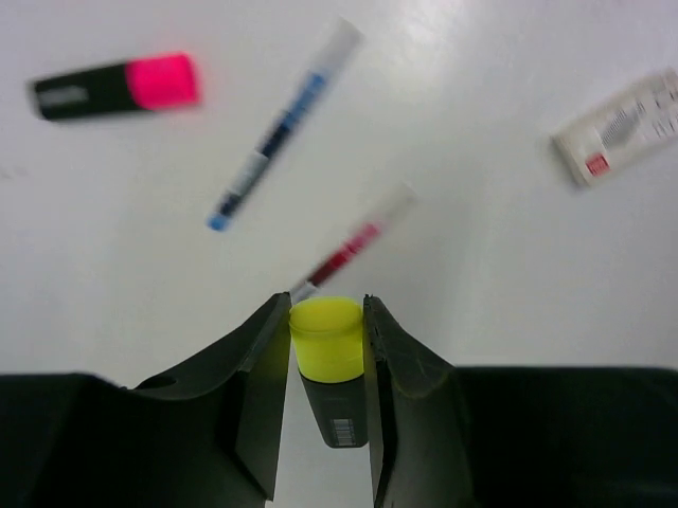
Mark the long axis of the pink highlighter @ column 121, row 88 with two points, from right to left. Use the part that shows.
column 197, row 76 and column 35, row 102

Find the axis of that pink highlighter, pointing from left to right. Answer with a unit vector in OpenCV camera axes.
(0.98, -0.06, -0.20)

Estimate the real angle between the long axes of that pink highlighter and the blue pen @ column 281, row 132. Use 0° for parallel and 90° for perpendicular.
45°

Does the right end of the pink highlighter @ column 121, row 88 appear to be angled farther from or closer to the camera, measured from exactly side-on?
closer

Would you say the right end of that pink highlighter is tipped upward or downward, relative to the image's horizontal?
up

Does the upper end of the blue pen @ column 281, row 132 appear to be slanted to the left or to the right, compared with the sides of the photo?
right

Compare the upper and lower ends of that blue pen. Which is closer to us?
upper

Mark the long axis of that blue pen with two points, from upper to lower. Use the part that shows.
column 355, row 28 and column 213, row 228

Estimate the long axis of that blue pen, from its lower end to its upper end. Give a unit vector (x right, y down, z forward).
(0.62, -0.73, -0.29)

